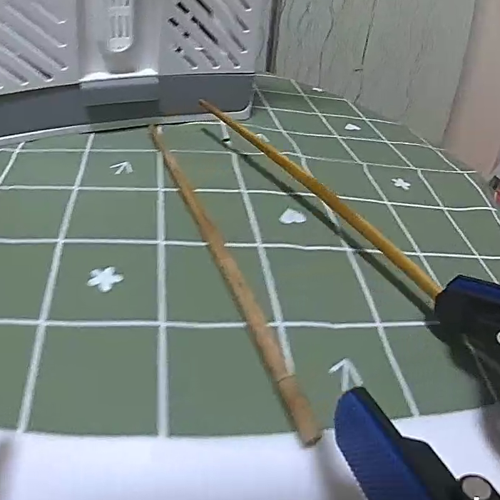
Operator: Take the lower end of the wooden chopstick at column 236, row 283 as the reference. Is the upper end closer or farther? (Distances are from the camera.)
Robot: farther
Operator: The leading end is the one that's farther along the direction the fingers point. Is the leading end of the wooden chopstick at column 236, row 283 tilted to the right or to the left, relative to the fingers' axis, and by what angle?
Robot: left by 15 degrees
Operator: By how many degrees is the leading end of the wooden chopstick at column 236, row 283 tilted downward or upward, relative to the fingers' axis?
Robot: up by 28 degrees
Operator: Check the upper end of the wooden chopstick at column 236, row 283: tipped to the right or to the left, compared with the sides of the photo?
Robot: left
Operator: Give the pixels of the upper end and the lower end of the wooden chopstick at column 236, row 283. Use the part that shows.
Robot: column 150, row 126 and column 314, row 443
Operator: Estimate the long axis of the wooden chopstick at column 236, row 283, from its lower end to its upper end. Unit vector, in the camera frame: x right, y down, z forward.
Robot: x=-0.38, y=-0.63, z=0.68
